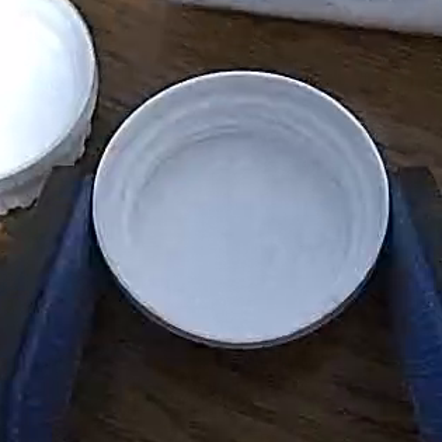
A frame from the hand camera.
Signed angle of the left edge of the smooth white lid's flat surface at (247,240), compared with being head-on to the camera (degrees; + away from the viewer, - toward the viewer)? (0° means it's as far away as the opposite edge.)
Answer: 2
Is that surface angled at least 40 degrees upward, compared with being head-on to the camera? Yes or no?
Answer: No.
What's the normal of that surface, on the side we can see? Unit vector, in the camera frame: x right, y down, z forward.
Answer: x=-0.07, y=-0.36, z=-0.93
